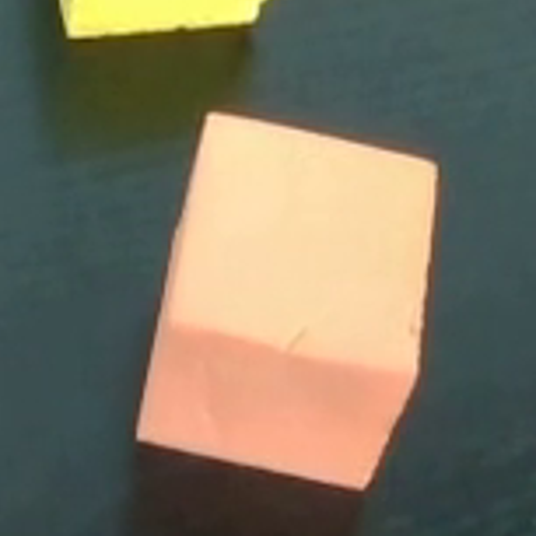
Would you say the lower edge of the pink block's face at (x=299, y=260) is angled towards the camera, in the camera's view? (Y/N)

Y

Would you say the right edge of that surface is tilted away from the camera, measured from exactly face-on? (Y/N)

Y

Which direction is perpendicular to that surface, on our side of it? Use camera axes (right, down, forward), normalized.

[0.19, -0.41, -0.89]

